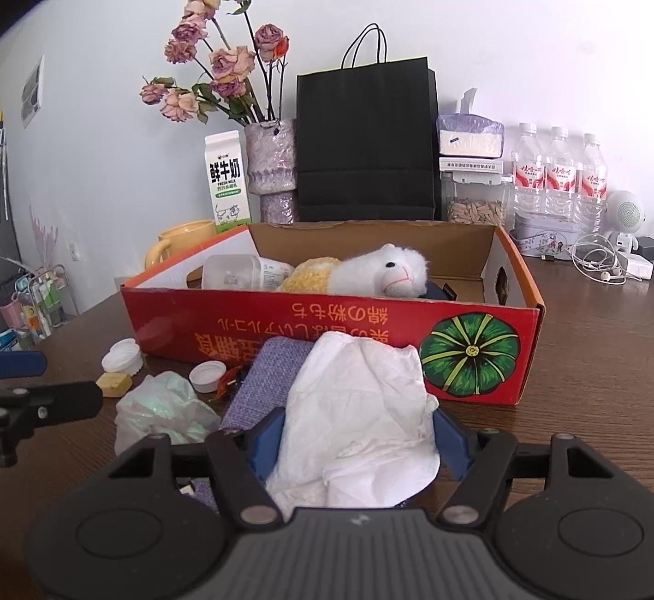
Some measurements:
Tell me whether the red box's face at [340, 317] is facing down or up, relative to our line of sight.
down
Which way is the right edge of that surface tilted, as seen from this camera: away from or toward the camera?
toward
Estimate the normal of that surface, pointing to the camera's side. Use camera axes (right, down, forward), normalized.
[-0.33, 0.44, -0.84]
